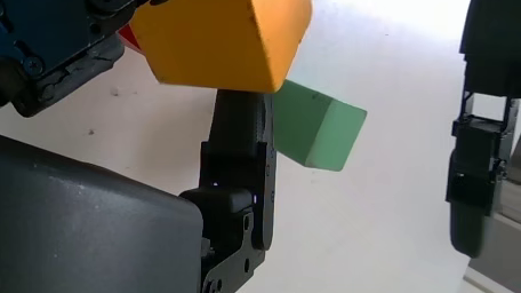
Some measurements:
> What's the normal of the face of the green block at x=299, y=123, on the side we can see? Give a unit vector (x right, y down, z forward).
x=-0.60, y=-0.17, z=-0.78
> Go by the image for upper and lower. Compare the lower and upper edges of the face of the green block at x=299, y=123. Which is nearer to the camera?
Lower
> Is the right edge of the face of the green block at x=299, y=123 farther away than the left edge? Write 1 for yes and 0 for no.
0
